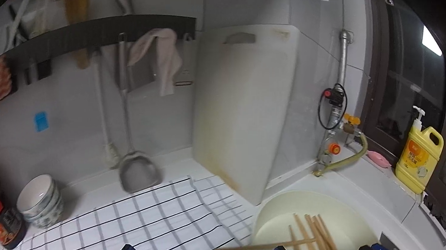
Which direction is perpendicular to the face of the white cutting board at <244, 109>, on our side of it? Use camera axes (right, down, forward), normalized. (-0.74, 0.09, -0.66)
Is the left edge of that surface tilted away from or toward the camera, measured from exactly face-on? away from the camera
